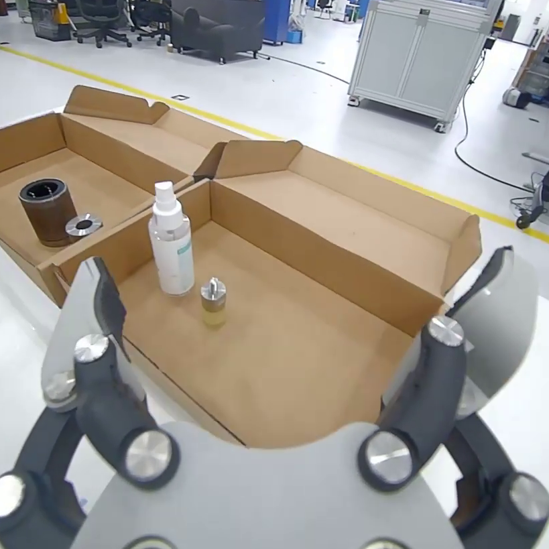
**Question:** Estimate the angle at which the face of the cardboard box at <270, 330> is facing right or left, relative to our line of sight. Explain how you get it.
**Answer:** Normal (right, down, forward): (0.09, -0.64, -0.76)
Result: right by 5°

